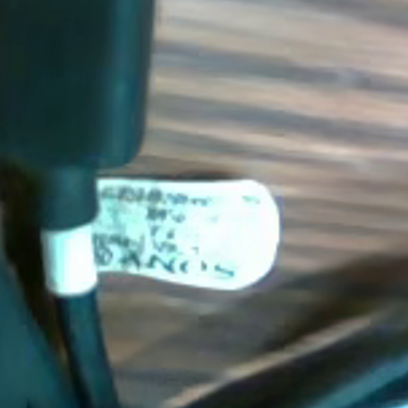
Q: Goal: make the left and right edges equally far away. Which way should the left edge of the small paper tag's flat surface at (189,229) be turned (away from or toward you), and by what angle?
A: Turn it away from me by 31°
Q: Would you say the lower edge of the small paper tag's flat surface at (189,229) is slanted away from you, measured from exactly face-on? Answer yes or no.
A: Yes
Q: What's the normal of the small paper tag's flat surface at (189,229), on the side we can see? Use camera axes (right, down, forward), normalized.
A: [0.48, 0.40, -0.78]
